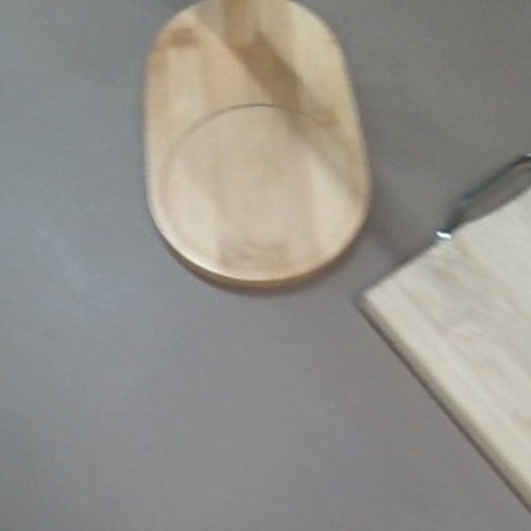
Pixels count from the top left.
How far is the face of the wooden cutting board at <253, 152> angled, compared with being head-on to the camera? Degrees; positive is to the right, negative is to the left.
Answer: 0
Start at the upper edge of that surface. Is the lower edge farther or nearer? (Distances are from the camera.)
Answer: nearer
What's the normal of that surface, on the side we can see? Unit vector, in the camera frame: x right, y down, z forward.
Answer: (0.02, -0.49, -0.87)
